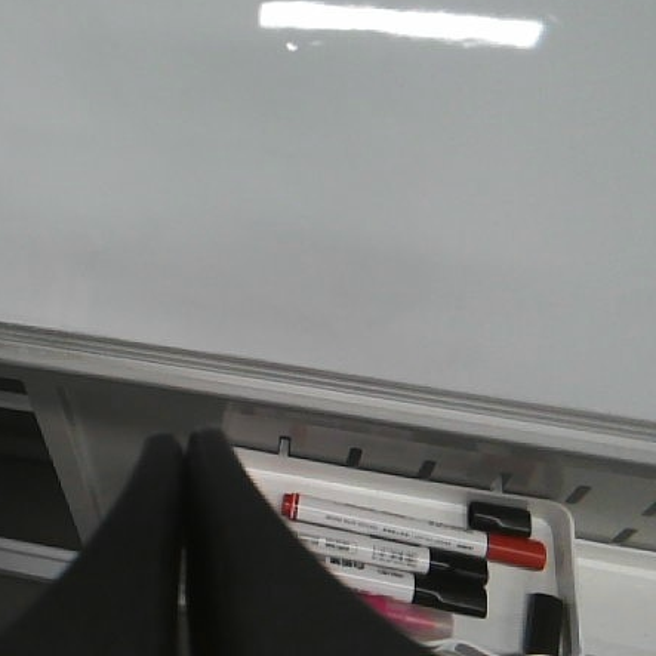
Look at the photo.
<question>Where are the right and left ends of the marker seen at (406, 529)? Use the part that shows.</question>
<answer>(545, 558) and (281, 504)</answer>
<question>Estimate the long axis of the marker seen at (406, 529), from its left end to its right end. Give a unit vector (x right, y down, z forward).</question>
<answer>x=0.99, y=0.15, z=0.04</answer>
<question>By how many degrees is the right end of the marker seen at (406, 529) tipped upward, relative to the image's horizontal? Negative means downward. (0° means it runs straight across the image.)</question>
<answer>-12</answer>
